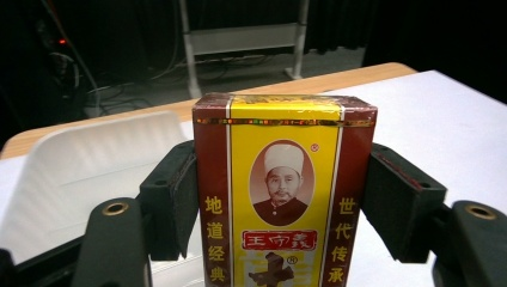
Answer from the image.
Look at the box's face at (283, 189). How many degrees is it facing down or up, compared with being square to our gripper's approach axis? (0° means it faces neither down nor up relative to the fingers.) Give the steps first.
Normal (right, down, forward): (-0.03, 0.31, -0.95)
Fingers: (0.00, -0.30, 0.95)
Result: 1 degree down
